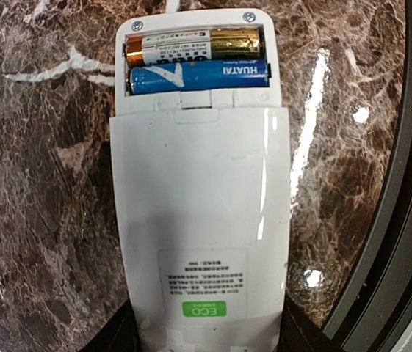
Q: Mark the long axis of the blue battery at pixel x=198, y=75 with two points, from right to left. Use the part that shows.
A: x=268, y=74 and x=128, y=81
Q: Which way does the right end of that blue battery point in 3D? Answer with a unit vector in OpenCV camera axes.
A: x=1.00, y=-0.02, z=-0.06
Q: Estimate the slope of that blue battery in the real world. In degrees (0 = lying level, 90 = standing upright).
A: 1°
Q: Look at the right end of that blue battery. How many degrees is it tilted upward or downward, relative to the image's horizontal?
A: 3° up
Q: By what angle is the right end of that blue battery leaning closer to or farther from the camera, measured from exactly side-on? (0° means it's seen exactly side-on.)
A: 5° closer
